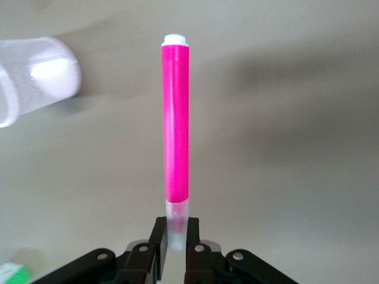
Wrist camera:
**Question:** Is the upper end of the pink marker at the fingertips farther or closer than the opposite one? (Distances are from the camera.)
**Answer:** Closer

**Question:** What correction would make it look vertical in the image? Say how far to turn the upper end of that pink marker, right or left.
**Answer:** Turn it right by 1°

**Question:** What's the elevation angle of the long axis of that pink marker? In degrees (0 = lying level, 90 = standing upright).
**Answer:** 7°

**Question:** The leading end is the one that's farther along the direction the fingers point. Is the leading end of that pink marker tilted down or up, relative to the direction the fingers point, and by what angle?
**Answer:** Down by 74°

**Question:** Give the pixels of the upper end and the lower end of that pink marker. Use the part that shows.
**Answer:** column 174, row 34 and column 178, row 250

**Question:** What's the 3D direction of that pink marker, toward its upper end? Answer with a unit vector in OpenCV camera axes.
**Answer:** [0.00, -0.94, -0.35]

